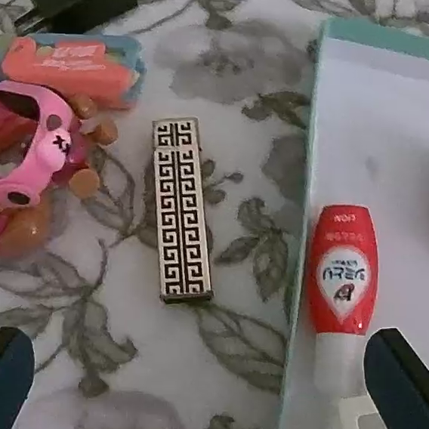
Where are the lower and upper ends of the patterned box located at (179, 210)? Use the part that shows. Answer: (187, 302) and (171, 118)
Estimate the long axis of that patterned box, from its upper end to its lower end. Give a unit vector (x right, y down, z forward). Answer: (0.11, 0.93, -0.34)
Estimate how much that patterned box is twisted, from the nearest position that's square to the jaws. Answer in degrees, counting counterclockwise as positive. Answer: 7
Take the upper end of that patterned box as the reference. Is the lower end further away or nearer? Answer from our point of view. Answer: Nearer.
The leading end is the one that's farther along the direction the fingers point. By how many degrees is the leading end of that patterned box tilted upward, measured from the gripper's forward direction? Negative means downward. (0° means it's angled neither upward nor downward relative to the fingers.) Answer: 54
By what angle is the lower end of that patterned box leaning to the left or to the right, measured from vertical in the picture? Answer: 5 deg right.
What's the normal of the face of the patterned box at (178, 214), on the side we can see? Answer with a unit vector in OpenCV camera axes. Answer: (0.04, -0.35, -0.94)
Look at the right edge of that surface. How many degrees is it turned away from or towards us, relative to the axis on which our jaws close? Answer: 1 deg towards.
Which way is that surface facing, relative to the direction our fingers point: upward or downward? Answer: Up.
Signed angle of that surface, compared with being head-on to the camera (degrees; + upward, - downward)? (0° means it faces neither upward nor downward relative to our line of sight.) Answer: 20
